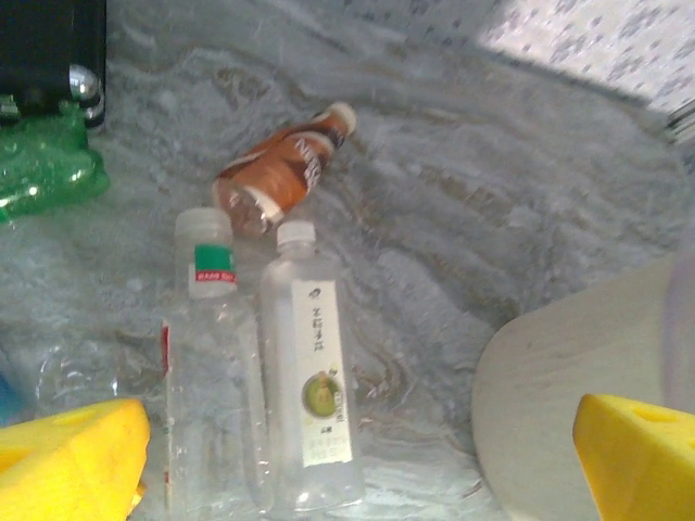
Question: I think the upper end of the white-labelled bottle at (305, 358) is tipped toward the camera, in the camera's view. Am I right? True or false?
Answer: false

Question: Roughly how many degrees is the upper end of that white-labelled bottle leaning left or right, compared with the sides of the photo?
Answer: left by 5 degrees

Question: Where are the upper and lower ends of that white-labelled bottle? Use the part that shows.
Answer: (293, 221) and (319, 513)

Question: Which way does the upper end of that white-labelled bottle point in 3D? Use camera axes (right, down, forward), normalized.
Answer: x=-0.12, y=-0.93, z=0.34

